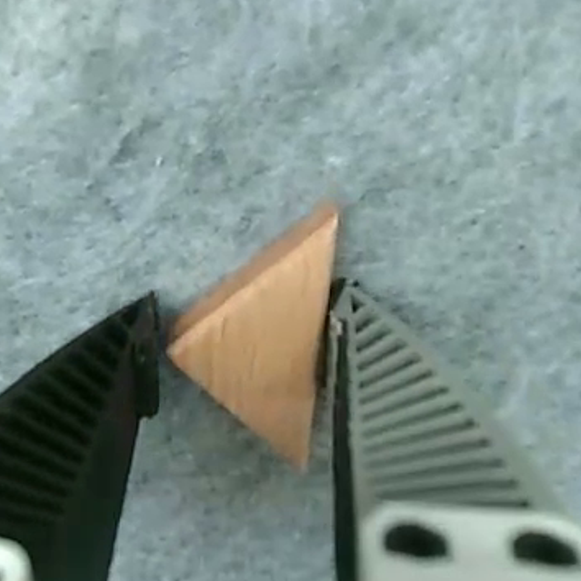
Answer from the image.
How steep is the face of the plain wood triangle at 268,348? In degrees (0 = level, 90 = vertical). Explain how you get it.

Normal (right, down, forward): [0.12, 0.48, -0.87]
Up: [0.17, 0.59, -0.79]
Result: 9 deg

